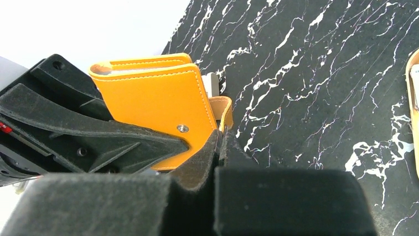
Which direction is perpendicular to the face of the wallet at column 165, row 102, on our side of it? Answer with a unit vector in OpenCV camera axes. x=-0.17, y=0.69, z=-0.71
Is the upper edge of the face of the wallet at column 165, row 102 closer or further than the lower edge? Closer
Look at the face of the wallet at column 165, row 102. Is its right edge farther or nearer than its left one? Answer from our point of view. Nearer
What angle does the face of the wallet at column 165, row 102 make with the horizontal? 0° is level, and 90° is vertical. 59 degrees
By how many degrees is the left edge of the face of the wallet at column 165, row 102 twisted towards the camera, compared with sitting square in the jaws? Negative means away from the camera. -6
